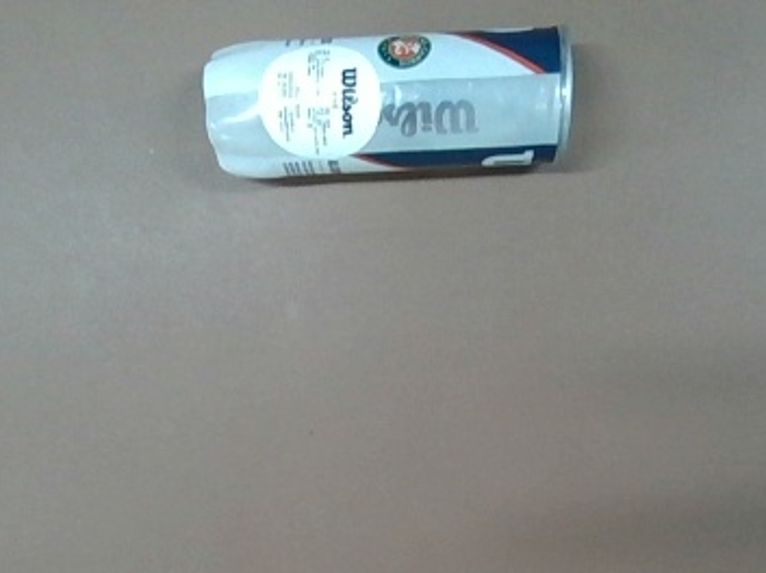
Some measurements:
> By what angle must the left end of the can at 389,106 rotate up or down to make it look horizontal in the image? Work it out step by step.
Ends: left 206,111; right 571,102
Result: Turn it 1° up
